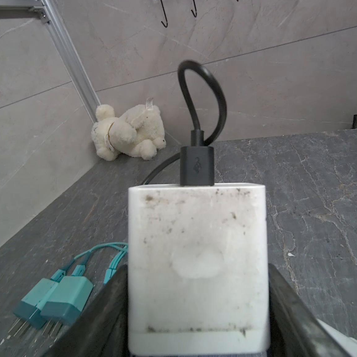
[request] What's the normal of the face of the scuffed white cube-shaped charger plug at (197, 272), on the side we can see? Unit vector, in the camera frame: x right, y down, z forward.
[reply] x=-0.08, y=0.02, z=-1.00
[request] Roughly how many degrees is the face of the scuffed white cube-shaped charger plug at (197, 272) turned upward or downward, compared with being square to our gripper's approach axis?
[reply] up by 30°
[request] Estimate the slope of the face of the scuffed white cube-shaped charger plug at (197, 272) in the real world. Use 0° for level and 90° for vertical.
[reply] 58°
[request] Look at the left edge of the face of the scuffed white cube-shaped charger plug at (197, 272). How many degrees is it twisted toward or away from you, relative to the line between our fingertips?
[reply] 0°
